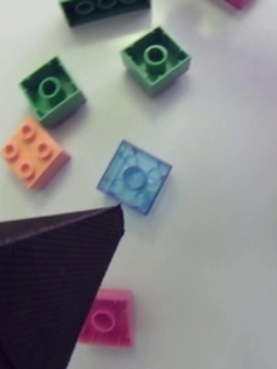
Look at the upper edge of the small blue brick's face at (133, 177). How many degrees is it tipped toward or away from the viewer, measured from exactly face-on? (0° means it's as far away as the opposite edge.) away from the viewer by 4 deg
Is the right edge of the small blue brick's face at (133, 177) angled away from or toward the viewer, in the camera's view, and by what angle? toward the viewer by 7 deg
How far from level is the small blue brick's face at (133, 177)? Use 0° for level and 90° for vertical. 3 deg
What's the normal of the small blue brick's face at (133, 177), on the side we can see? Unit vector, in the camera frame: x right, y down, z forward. x=-0.11, y=-0.04, z=-0.99
